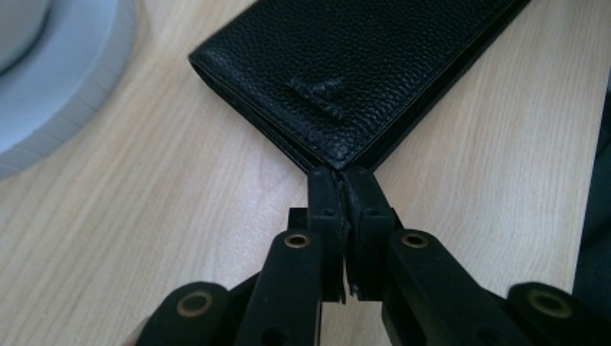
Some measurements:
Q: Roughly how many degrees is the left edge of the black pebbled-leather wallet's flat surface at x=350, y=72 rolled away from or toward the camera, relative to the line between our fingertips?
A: 2° away
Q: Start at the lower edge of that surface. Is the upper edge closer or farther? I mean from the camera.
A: Farther
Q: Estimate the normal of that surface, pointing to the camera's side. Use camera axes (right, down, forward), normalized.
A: [-0.04, -0.31, -0.95]
